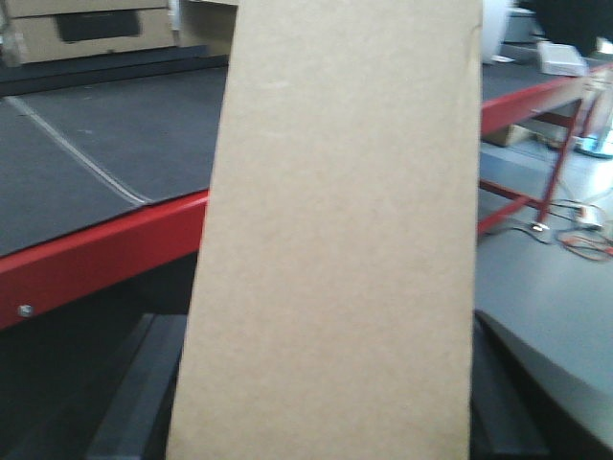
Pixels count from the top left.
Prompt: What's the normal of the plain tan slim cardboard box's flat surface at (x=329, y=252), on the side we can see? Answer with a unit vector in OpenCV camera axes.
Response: (-0.04, -0.12, -0.99)

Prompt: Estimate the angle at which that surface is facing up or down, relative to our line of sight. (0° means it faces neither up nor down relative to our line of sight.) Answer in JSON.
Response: {"direction": "up", "degrees": 4}

